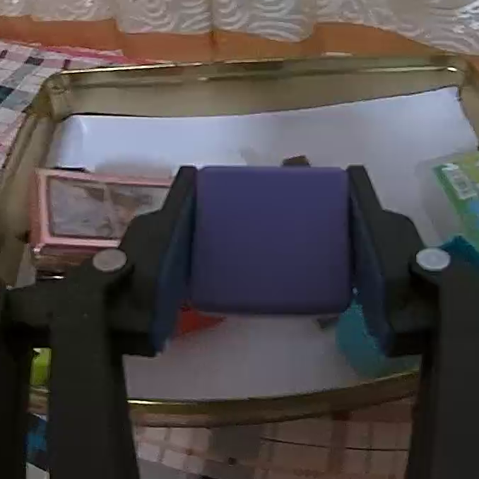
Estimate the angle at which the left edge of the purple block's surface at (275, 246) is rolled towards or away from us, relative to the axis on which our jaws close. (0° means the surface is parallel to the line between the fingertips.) away by 3°
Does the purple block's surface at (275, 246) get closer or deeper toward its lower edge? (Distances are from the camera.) closer
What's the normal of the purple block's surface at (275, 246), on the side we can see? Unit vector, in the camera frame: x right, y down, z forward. x=-0.11, y=-0.19, z=-0.98
